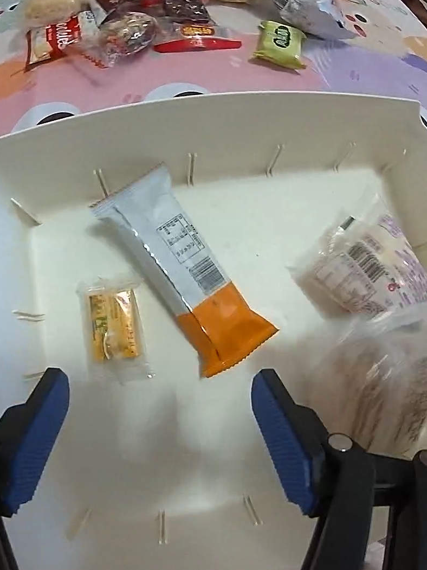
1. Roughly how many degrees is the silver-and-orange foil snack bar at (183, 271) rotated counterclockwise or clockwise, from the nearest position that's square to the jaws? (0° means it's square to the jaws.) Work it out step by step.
Ends: upper (126, 181); lower (238, 363)
Axis, lower to upper (right, down, forward): (-0.53, -0.85, 0.07)
Fingers: (-0.18, -0.25, 0.95)
Result: Counterclockwise by 33 deg.
